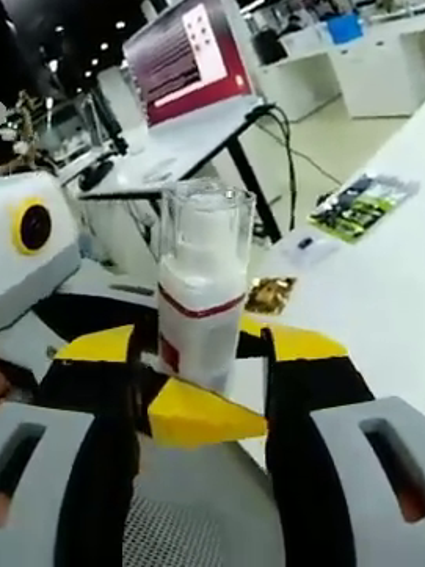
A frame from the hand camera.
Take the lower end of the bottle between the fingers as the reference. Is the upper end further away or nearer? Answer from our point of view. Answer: nearer
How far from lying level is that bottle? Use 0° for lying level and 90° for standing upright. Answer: 60°
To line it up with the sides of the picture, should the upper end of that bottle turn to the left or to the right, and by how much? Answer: turn it 5° to the left
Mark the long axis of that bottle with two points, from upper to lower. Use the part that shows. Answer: x=210, y=180 and x=192, y=390
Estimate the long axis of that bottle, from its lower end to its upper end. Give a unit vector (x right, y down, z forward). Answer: x=0.08, y=-0.86, z=-0.50
